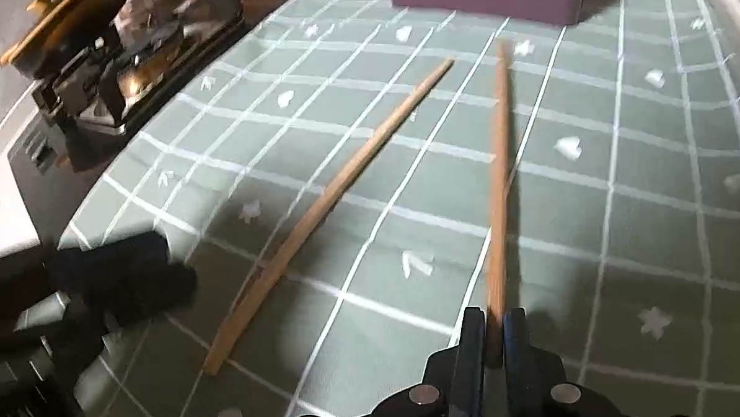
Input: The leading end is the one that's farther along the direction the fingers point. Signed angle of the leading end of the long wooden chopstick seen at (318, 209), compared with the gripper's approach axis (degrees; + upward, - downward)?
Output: 37
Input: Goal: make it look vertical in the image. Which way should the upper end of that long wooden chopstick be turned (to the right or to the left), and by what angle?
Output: Turn it left by 38 degrees.
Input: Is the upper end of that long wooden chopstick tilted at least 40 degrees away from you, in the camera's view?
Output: No.
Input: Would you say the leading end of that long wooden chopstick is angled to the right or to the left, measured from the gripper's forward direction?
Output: Right.
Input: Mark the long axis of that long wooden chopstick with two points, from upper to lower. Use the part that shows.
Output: (453, 60) and (207, 374)
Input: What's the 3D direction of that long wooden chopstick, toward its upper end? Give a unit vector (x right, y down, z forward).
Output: x=0.54, y=-0.72, z=0.44
